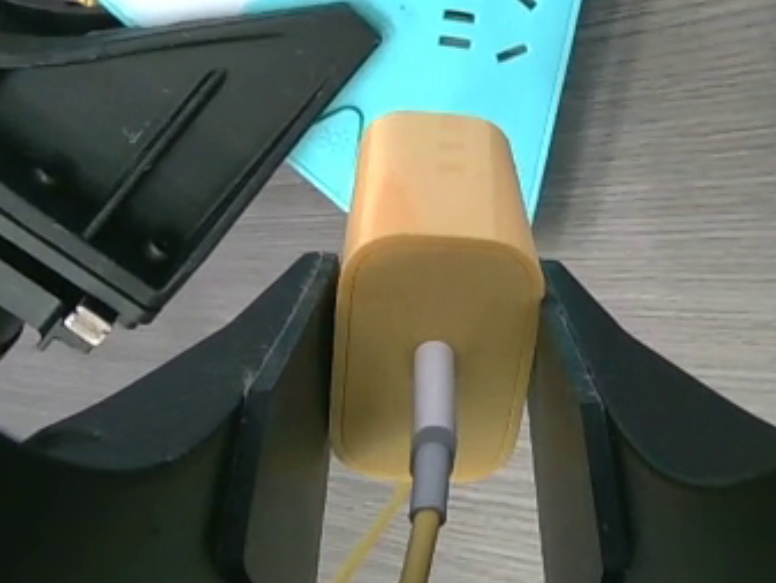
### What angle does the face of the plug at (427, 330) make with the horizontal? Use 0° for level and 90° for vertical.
40°

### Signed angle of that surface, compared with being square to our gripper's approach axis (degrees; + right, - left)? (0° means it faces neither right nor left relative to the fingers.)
5

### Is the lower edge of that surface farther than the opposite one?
yep

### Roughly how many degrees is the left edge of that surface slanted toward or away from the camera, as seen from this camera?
toward the camera by 4°

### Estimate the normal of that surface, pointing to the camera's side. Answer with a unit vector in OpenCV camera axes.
(0.02, 0.48, -0.88)

